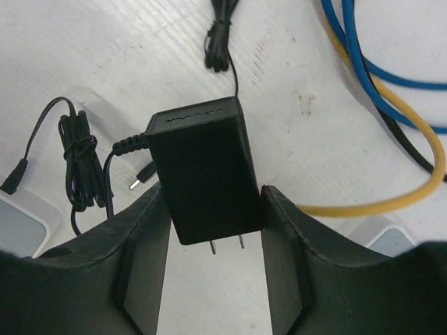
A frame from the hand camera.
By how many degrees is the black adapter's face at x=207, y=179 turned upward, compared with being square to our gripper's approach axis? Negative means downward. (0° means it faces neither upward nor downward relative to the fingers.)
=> 31
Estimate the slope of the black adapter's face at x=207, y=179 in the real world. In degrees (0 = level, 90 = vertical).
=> 10 deg.
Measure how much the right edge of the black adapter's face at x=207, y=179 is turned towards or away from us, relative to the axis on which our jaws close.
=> 1 deg towards.
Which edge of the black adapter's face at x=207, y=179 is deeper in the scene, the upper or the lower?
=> Lower.
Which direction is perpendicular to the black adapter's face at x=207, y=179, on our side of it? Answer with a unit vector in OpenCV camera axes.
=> (-0.01, 0.38, -0.92)
